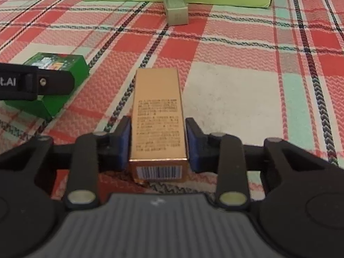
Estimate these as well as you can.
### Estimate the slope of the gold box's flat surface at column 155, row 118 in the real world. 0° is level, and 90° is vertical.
3 degrees.

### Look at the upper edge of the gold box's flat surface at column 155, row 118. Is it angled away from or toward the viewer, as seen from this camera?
Away from the viewer.

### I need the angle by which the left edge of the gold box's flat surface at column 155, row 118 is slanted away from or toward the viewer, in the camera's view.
5 degrees away from the viewer.

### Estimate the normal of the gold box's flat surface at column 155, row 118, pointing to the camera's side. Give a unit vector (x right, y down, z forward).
[-0.02, -0.66, -0.75]

